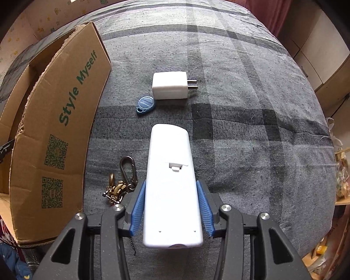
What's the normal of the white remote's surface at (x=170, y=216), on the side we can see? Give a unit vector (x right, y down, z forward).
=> x=0.06, y=-0.74, z=-0.67
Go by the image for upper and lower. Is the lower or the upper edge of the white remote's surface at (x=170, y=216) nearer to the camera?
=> Lower
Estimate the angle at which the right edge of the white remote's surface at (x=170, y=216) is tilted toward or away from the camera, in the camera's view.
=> Away by 2°
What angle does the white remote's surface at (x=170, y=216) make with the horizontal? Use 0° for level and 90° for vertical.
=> 29°
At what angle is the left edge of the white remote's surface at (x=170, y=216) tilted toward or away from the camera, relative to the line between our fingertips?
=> Toward by 3°
